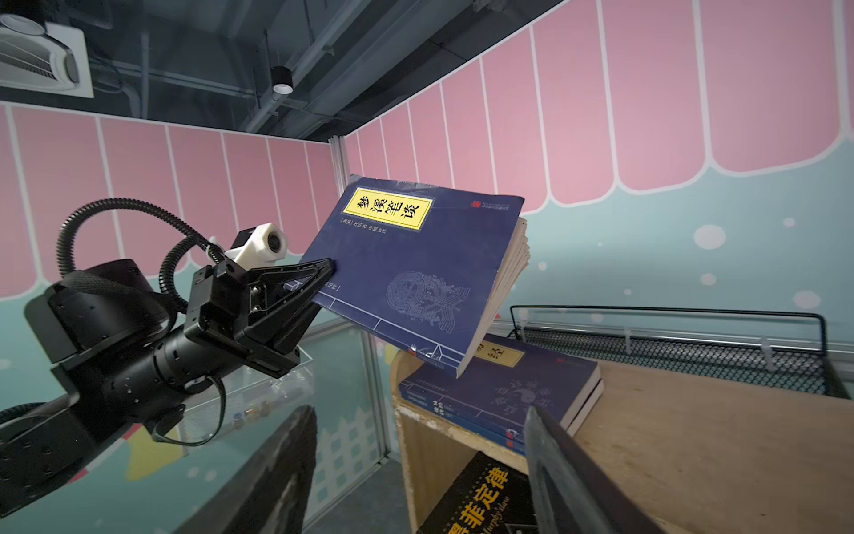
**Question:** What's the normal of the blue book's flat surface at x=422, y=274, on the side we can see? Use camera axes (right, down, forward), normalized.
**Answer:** (-0.33, -0.50, -0.80)

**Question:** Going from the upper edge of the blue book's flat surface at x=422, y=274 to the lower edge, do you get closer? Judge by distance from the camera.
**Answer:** Yes.

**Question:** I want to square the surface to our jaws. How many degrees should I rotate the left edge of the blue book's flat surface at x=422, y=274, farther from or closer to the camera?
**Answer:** Turn it closer to the camera by 21 degrees.

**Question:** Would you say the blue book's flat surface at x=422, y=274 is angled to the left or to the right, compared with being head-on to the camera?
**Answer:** Left.

